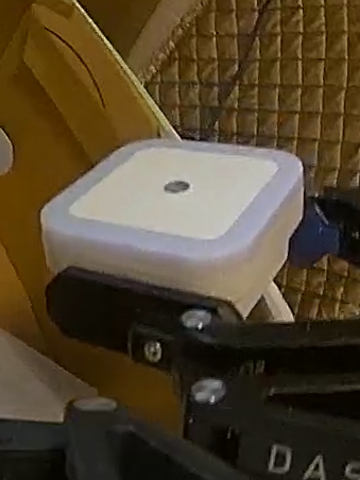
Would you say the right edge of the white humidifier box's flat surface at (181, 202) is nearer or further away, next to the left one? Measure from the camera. Nearer.
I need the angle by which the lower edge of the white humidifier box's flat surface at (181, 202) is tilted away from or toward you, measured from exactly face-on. 63 deg toward.
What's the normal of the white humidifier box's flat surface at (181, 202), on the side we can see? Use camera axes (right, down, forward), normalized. (-0.07, -0.87, -0.50)
